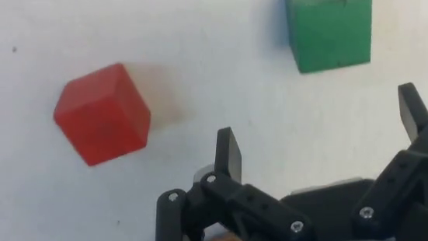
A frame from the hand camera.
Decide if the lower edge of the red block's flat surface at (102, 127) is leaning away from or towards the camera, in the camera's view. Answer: away
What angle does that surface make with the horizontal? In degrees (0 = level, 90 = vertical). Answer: 0°
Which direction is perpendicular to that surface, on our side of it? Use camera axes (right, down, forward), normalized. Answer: x=0.02, y=0.52, z=-0.85
